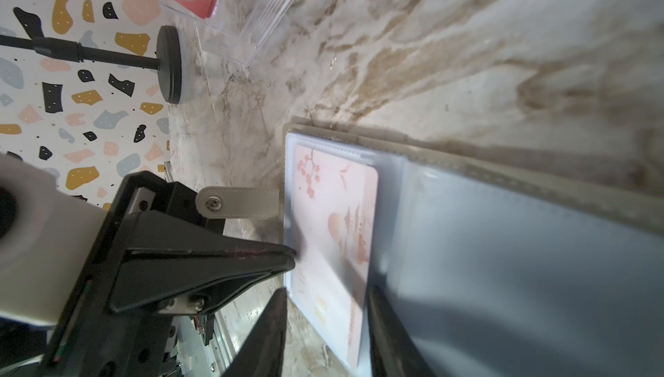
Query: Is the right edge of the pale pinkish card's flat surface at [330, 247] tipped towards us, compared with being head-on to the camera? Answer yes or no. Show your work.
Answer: Normal (right, down, forward): [-0.71, 0.19, -0.68]
Result: yes
